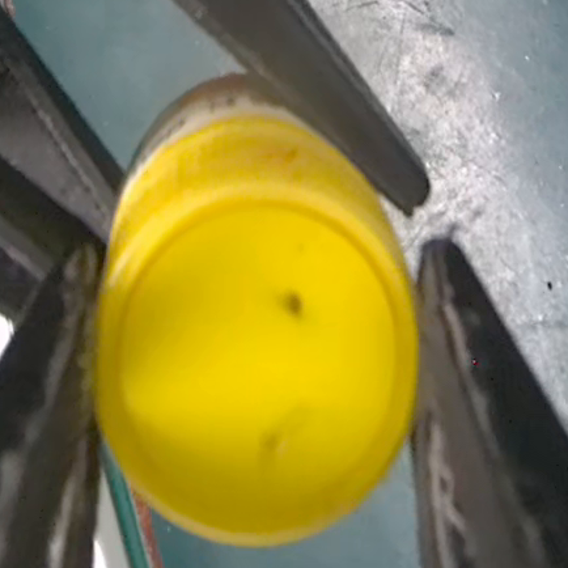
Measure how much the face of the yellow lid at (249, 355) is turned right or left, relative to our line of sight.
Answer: right by 3 degrees
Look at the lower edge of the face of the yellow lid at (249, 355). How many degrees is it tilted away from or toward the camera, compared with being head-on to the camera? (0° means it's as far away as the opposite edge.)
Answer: away from the camera by 27 degrees
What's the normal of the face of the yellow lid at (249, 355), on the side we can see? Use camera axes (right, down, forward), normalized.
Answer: [0.08, 0.40, -0.91]
